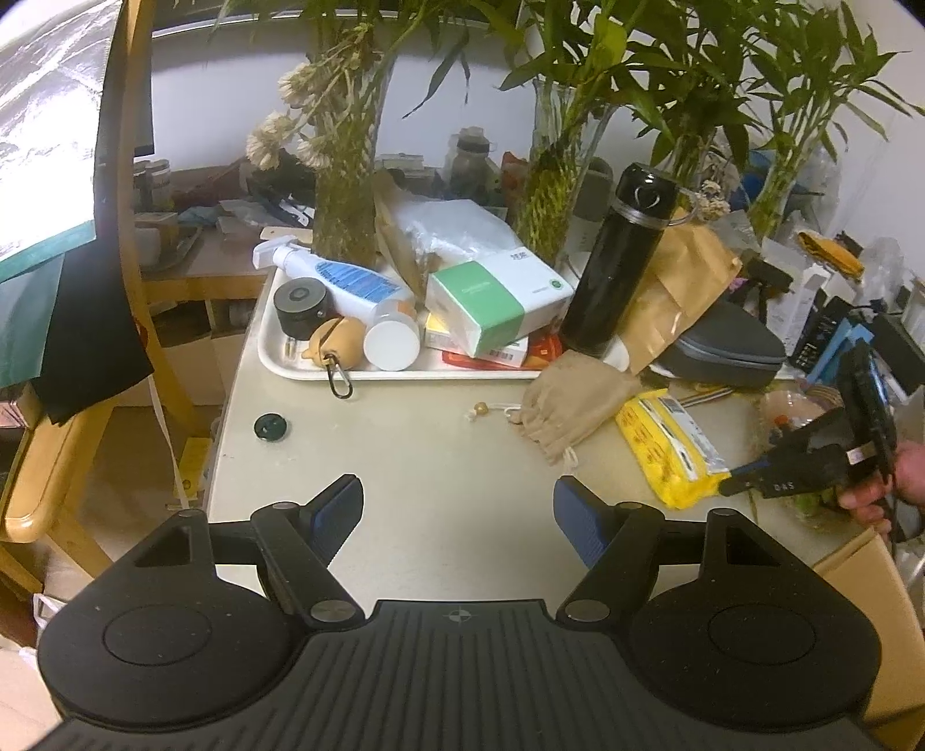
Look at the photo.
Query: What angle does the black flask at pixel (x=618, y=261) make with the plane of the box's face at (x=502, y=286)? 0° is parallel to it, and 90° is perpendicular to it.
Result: 80°
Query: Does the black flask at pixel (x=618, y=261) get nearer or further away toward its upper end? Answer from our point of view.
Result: nearer
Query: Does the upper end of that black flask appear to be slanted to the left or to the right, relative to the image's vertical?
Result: right
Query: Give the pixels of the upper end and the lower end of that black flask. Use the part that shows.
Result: (x=659, y=171) and (x=574, y=351)
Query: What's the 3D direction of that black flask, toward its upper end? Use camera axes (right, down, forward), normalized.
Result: [0.22, -0.70, -0.68]
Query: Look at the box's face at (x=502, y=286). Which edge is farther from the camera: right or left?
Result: right
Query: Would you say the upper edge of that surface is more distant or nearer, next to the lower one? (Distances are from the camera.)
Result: more distant
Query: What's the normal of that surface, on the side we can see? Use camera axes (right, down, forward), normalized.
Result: [0.17, -0.58, -0.80]
